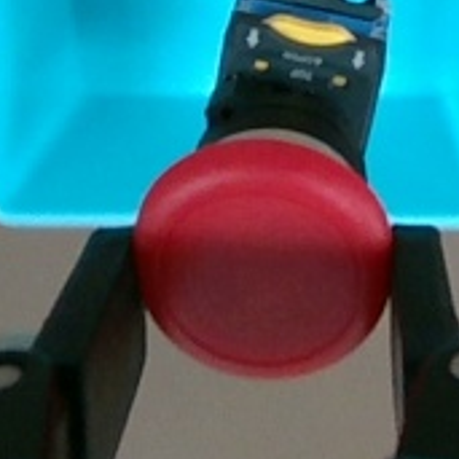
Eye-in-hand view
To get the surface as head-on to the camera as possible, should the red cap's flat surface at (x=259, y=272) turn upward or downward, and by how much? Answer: Turn it upward by 32 degrees
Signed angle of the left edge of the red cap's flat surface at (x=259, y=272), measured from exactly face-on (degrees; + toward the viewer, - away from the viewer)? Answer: -6
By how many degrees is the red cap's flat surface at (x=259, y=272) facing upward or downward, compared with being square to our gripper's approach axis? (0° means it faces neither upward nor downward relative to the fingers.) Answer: Downward by 7 degrees
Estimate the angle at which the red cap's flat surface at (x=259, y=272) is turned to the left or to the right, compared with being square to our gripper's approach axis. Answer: To the left by 2 degrees
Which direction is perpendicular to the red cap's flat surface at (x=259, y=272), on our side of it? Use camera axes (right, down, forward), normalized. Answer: (-0.12, 0.49, -0.86)
